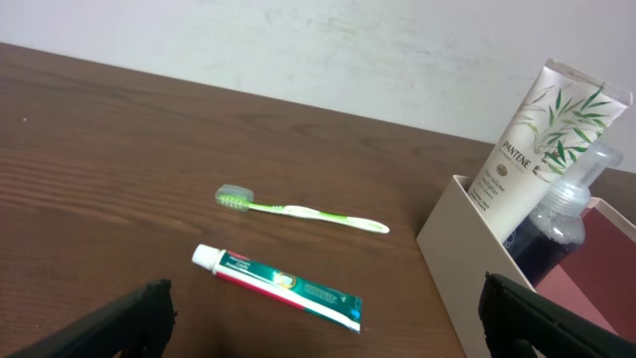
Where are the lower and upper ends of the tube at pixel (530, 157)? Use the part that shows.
(478, 228) and (592, 72)
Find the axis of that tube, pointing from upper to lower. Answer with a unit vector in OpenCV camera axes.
[-0.30, 0.82, 0.49]
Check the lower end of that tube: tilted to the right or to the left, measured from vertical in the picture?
left
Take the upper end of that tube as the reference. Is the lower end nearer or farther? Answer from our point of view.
farther
